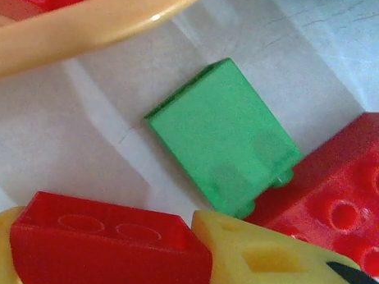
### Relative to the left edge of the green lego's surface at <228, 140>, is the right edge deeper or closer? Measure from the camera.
Deeper.

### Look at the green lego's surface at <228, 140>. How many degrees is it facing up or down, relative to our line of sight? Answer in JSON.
{"direction": "down", "degrees": 5}

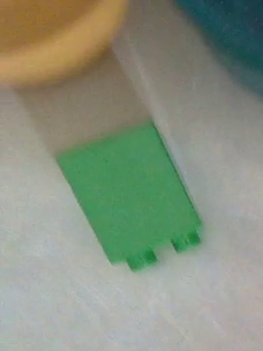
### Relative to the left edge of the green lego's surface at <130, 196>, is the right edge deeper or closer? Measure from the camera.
Closer.

